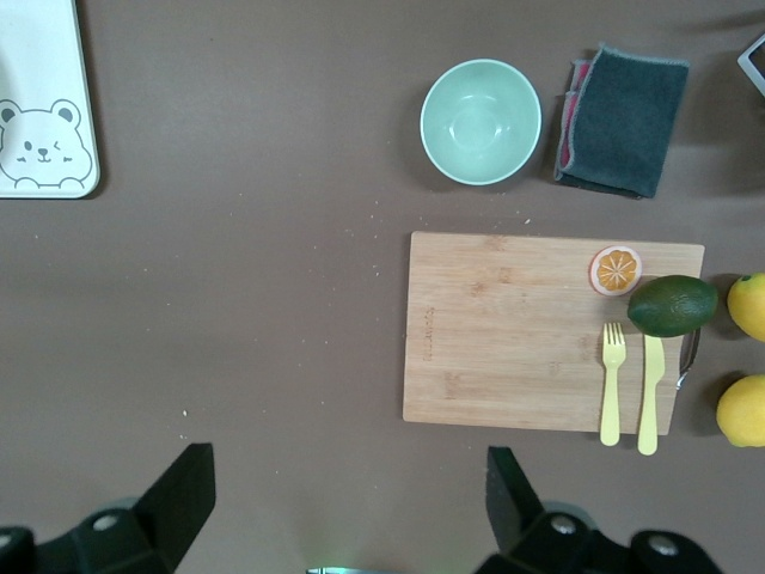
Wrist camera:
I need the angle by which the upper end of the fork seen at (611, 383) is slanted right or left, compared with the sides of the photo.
right by 3 degrees
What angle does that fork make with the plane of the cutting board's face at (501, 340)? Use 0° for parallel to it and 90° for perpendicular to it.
3 degrees
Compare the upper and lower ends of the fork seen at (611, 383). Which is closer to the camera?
upper
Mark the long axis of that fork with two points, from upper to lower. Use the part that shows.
(615, 323) and (608, 445)
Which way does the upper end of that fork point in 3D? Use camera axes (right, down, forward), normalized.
x=-0.09, y=-0.96, z=-0.28
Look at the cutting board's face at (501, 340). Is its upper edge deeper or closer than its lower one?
closer
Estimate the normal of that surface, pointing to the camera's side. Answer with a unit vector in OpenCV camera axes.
x=-0.08, y=0.23, z=-0.97
